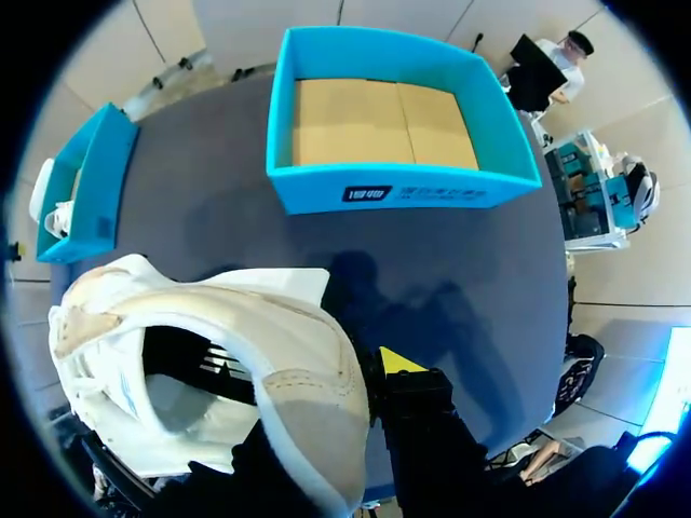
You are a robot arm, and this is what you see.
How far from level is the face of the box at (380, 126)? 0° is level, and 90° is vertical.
0°
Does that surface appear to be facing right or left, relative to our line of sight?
right
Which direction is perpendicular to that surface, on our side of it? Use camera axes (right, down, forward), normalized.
(0.10, -0.07, -0.99)
